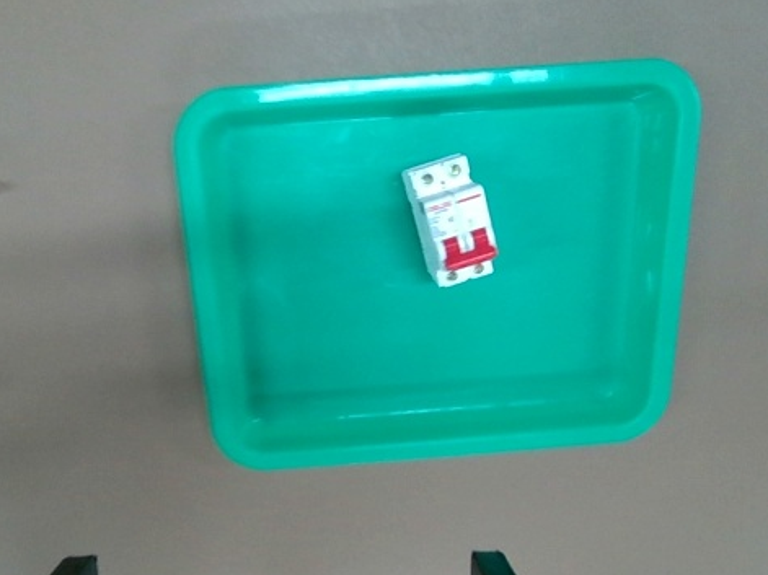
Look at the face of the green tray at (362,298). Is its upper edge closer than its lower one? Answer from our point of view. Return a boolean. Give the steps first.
Normal (right, down, forward): [0.12, 0.24, -0.96]
Result: True
